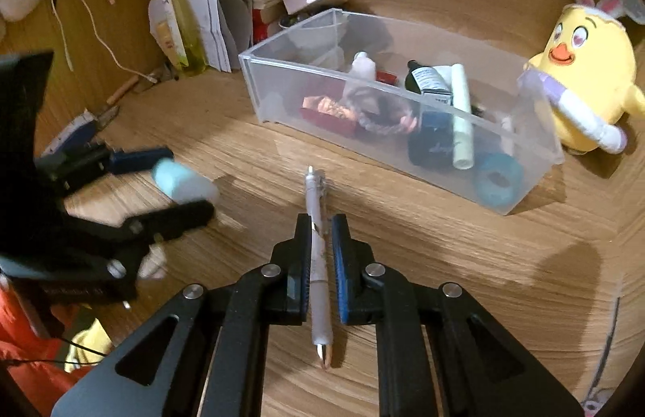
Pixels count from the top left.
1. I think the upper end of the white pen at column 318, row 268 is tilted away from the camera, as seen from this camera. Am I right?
Yes
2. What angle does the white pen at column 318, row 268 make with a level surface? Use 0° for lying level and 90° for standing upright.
1°
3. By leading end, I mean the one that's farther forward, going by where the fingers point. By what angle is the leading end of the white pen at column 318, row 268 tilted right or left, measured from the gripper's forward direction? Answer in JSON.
{"direction": "left", "degrees": 3}
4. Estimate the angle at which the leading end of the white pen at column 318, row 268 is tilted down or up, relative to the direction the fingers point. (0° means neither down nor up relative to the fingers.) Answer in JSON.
{"direction": "up", "degrees": 32}
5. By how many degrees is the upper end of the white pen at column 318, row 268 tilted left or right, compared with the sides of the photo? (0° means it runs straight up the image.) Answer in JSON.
{"direction": "left", "degrees": 3}
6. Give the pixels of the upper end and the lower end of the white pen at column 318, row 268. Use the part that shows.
column 312, row 166 and column 324, row 369
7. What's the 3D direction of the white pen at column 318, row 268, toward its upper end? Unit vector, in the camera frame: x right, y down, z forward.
[-0.06, -0.84, 0.54]
